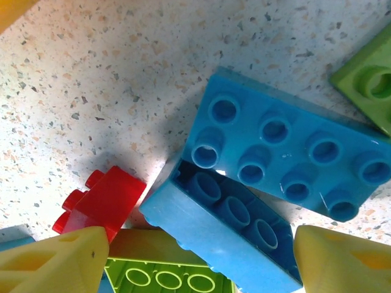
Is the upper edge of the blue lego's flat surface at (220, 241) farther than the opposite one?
nope
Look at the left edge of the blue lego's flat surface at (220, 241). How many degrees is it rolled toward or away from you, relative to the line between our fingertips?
away by 12°
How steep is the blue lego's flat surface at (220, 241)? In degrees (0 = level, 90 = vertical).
3°
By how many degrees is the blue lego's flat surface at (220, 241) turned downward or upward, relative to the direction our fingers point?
down by 3°
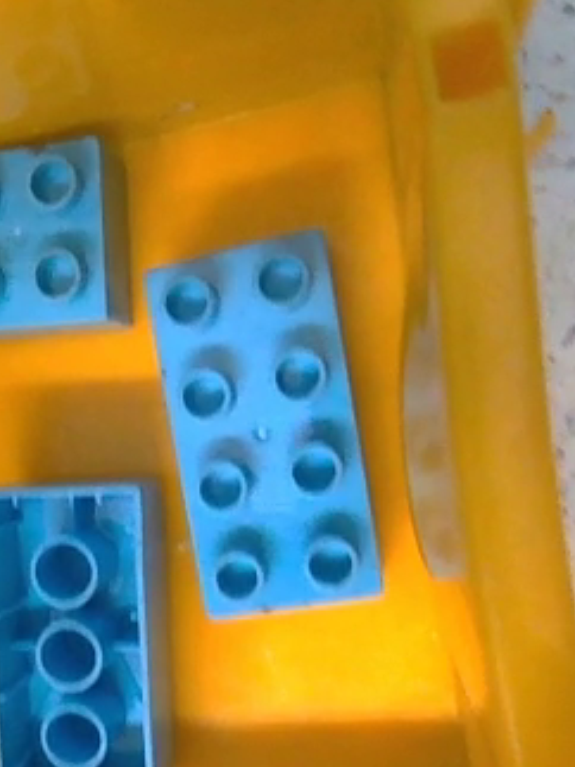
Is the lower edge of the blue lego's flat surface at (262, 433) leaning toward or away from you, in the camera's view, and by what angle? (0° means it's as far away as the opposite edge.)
0°
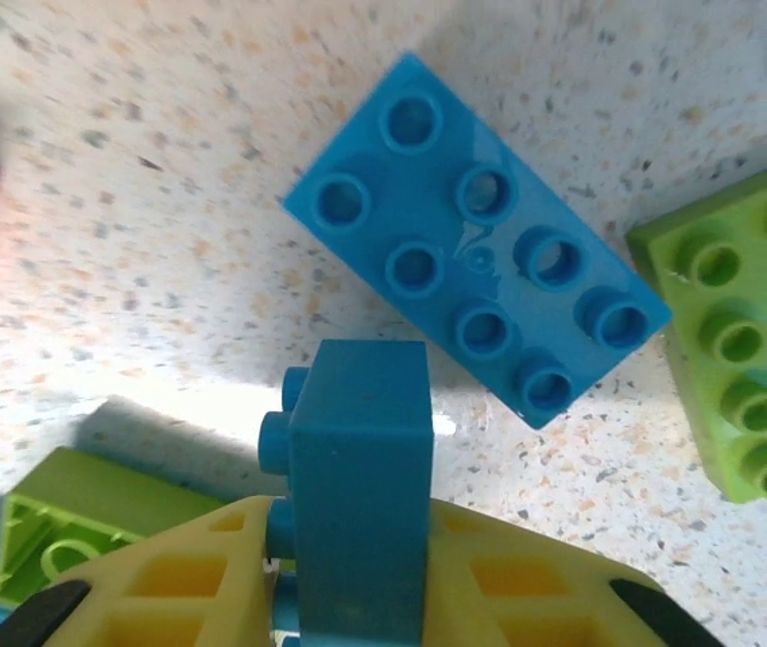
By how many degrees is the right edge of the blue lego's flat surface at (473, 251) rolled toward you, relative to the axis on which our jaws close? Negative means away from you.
3
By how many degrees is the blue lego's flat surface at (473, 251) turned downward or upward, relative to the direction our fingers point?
up by 8°
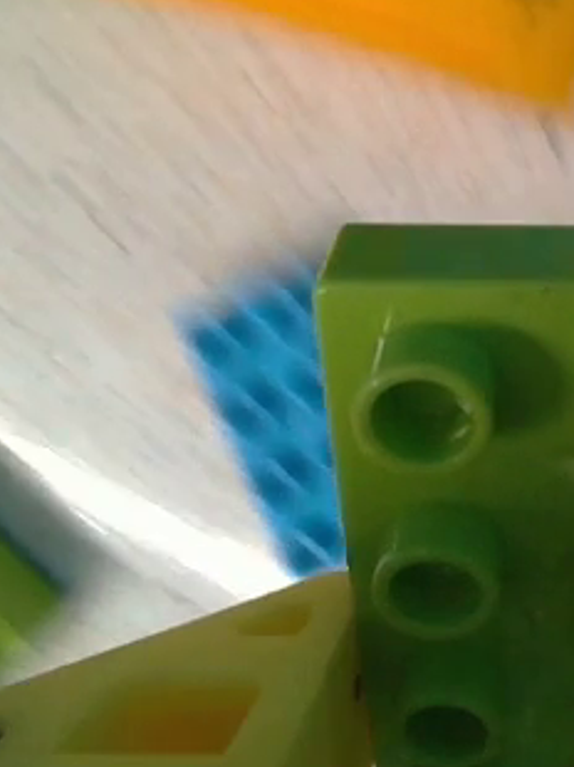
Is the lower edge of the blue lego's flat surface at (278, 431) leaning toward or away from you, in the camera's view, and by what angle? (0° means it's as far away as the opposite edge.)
away by 14°
